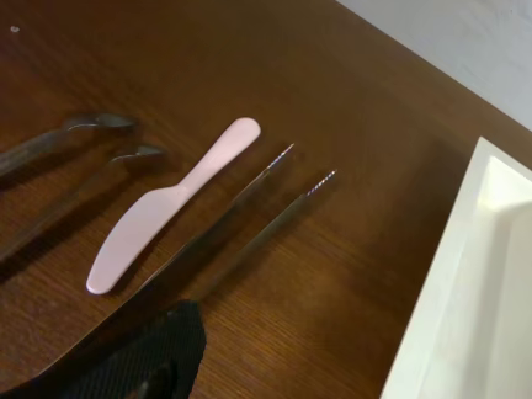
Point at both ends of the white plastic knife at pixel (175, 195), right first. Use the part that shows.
(254, 121) and (78, 284)
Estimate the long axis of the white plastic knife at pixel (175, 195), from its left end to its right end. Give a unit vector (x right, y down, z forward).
[0.45, -0.61, 0.66]
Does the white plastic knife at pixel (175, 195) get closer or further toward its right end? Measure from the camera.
further
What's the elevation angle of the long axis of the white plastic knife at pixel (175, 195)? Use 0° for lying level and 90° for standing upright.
0°
